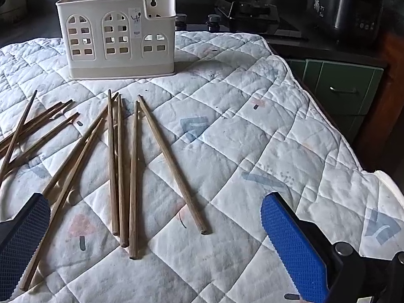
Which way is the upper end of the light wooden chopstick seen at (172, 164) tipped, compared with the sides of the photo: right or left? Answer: Left.
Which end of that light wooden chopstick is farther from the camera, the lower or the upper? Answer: Upper.
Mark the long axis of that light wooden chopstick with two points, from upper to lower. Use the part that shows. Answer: (138, 94) and (205, 234)
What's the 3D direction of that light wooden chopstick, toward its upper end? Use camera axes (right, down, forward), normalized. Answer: [-0.41, -0.66, 0.62]
